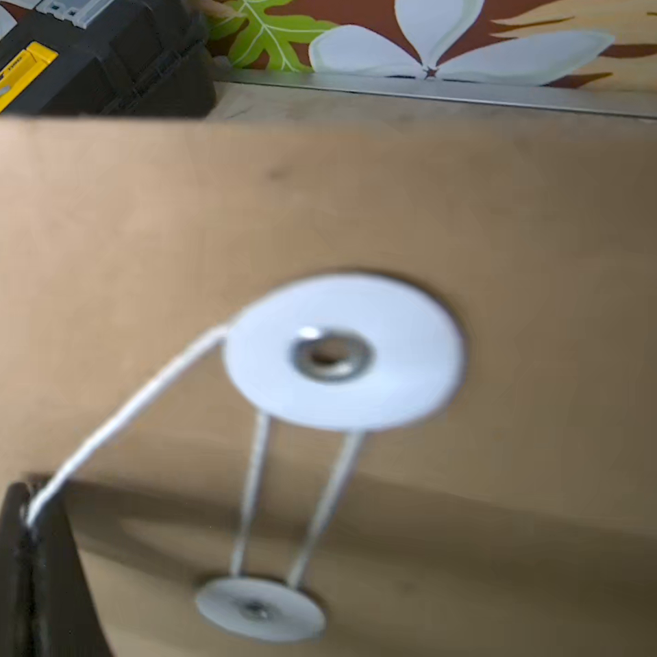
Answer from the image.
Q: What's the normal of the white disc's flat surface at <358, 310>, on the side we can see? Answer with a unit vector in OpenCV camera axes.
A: [0.14, 0.60, -0.79]
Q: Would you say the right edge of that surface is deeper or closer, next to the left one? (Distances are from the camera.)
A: deeper
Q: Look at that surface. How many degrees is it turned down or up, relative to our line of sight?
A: down by 35 degrees
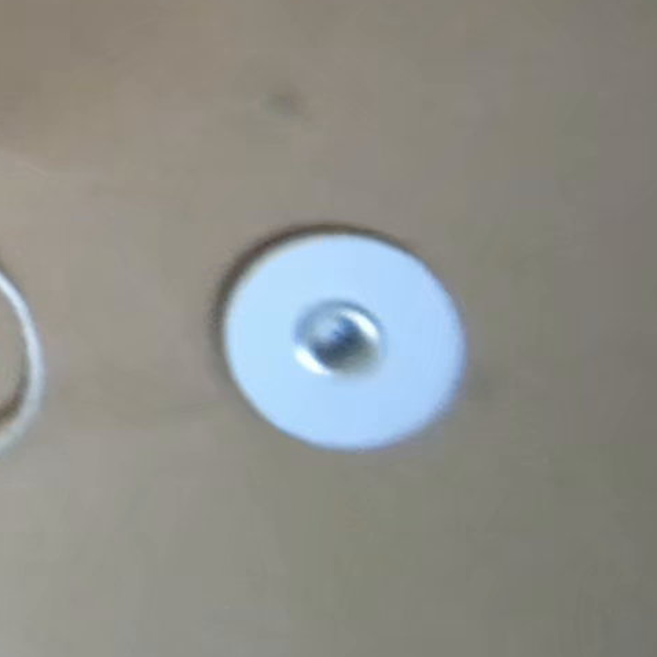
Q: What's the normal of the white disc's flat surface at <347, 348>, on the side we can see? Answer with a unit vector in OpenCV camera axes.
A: [0.49, 0.32, -0.81]
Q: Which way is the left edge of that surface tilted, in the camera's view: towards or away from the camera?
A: towards the camera
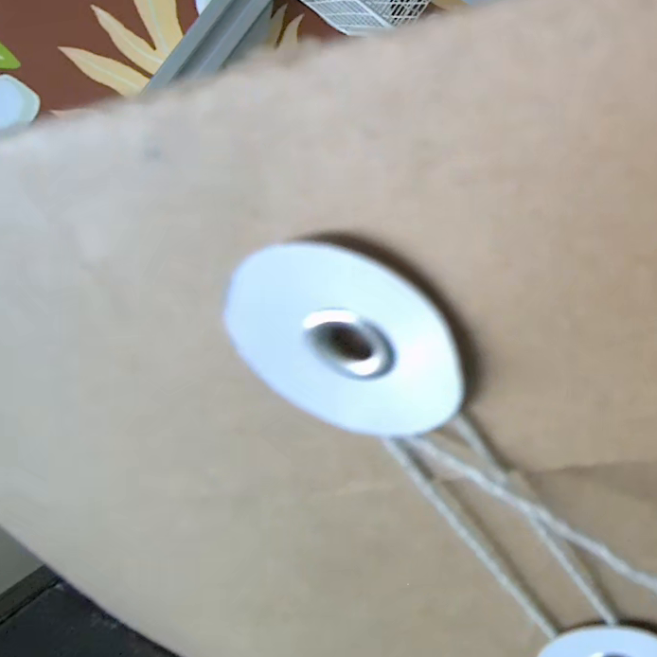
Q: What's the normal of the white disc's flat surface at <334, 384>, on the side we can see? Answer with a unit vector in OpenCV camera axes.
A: [-0.52, 0.61, -0.60]
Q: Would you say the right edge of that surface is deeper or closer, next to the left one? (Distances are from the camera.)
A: closer
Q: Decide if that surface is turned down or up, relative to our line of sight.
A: down
